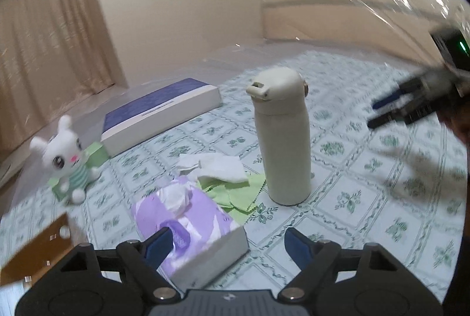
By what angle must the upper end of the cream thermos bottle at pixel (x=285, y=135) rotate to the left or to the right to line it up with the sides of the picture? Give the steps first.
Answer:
Ends: upper (x=276, y=66); lower (x=288, y=206)
Result: turn it 5° to the right
